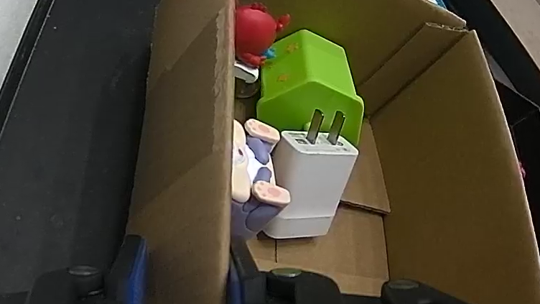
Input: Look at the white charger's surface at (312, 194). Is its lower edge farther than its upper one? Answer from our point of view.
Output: yes
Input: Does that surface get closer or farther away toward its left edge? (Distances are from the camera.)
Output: closer
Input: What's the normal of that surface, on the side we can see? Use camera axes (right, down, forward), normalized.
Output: (0.48, 0.42, -0.78)
